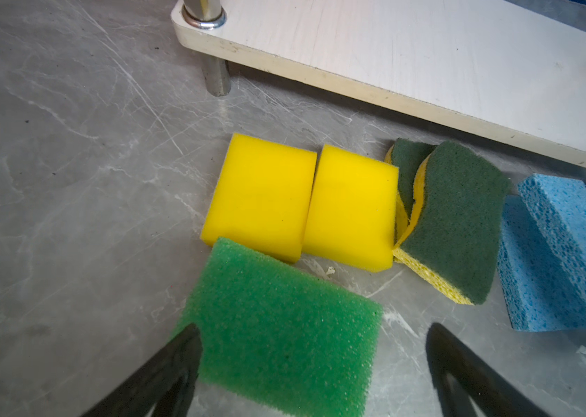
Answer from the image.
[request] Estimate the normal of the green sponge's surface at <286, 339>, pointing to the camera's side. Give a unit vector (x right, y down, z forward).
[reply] x=0.12, y=-0.33, z=-0.94
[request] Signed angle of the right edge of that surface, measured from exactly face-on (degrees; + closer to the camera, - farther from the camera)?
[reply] -6
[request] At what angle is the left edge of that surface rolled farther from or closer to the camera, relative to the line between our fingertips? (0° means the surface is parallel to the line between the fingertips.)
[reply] 11° closer to the camera
